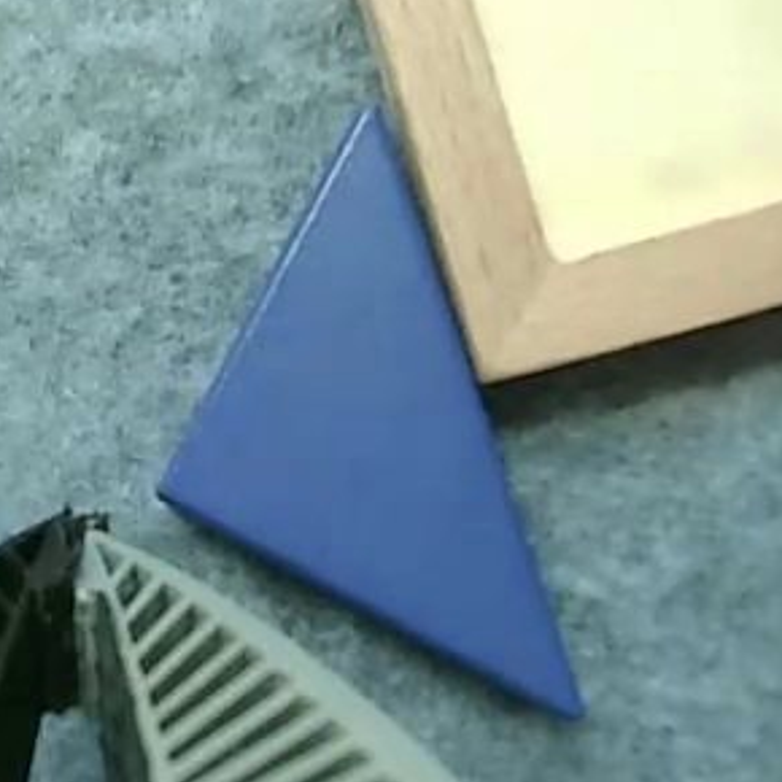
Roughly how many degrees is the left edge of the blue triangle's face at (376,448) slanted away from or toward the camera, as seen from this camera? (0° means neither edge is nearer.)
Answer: 3 deg toward the camera
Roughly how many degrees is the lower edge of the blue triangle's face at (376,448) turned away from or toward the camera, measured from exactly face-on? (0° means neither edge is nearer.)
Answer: 1 deg toward the camera
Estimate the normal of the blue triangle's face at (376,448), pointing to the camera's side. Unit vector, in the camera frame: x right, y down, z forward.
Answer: (0.06, -0.07, -1.00)
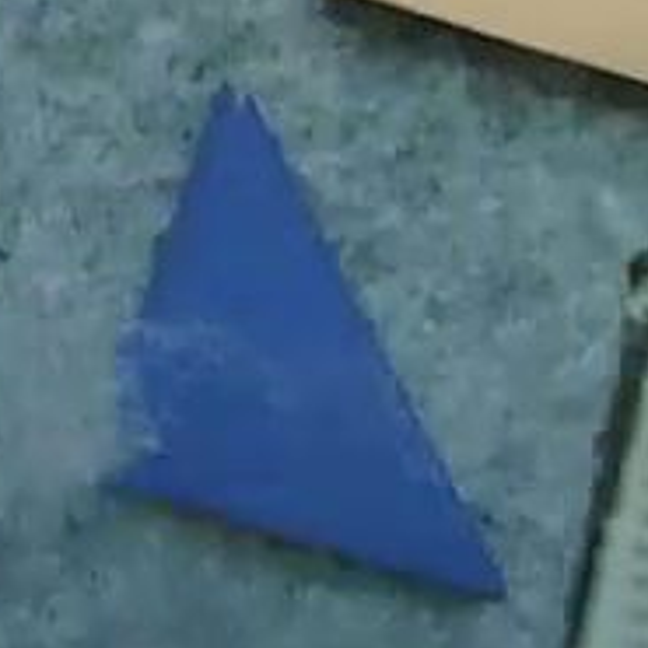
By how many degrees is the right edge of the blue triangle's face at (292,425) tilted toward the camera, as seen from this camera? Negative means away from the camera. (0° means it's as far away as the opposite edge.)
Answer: -4
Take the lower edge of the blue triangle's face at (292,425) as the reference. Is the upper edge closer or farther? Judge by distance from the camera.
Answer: Closer
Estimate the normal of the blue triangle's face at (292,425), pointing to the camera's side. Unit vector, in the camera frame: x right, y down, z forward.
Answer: (0.09, 0.34, -0.94)
